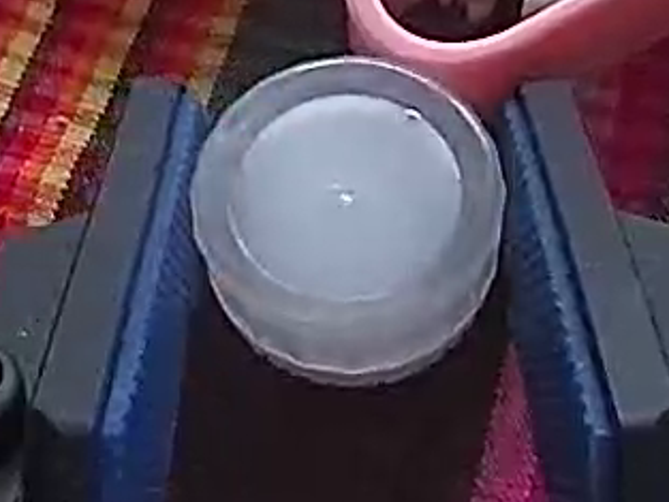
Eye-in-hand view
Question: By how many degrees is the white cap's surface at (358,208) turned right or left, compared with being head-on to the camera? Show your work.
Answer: Normal (right, down, forward): x=-0.15, y=-0.20, z=-0.97
Result: 8 deg left

